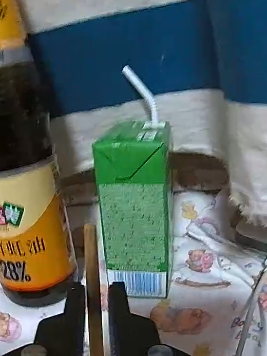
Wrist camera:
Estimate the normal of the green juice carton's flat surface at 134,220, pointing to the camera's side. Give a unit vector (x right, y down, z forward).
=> x=-0.12, y=0.34, z=-0.93
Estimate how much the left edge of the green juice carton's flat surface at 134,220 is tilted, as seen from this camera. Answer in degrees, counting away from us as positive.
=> 8
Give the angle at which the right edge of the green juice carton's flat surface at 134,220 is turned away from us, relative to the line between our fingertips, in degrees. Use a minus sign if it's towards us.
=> -13
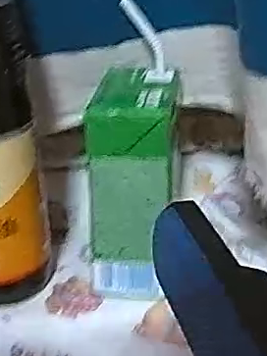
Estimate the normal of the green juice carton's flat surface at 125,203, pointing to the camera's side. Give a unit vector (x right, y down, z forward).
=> x=-0.11, y=0.46, z=-0.88
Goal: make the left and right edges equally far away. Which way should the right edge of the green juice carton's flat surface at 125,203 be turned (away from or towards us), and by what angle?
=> turn it 9° away from us
